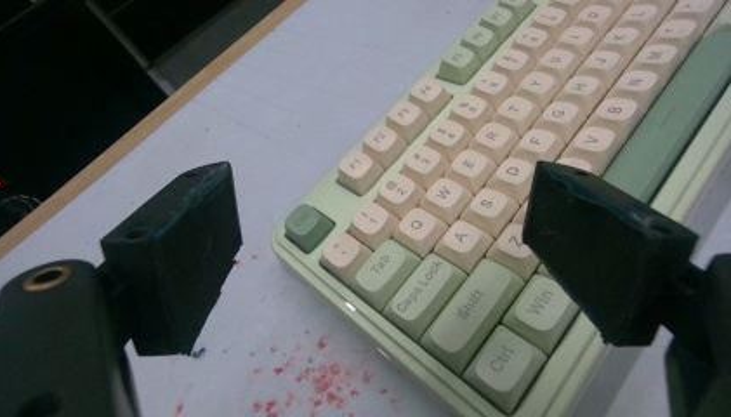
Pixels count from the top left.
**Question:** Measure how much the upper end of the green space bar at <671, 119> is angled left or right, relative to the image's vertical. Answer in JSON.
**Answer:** {"direction": "right", "degrees": 32}

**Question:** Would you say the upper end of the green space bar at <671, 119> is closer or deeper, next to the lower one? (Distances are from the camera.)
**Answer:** deeper

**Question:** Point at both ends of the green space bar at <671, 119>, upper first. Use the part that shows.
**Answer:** <729, 29> and <625, 193>

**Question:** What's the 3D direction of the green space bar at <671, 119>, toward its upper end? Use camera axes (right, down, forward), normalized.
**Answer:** [0.63, -0.73, 0.27]

